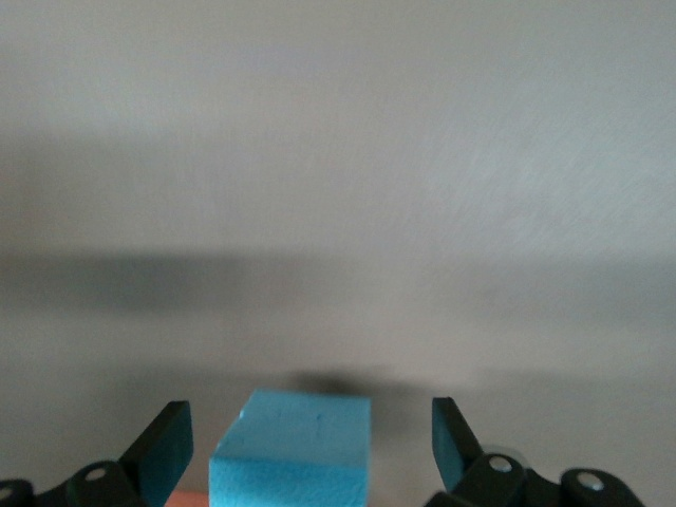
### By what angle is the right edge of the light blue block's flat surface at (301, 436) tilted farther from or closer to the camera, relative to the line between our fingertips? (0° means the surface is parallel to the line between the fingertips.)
Farther by 4 degrees.

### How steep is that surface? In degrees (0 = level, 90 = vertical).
88 degrees.

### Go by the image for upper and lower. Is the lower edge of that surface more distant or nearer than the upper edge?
Nearer.

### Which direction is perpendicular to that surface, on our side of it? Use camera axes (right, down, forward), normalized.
(0.06, -0.99, -0.09)

